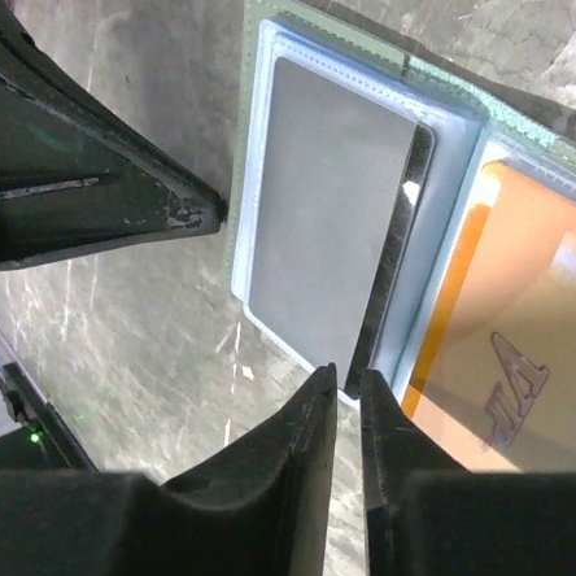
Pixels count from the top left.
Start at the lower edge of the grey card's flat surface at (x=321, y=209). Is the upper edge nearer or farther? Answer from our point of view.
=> Nearer
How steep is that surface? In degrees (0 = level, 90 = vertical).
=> 0 degrees
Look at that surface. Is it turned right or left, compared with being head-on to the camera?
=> Left
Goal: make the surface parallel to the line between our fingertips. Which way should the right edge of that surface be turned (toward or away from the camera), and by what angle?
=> Turn it 42 degrees away from the camera
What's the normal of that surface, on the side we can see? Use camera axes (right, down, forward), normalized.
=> (-0.77, 0.29, -0.57)
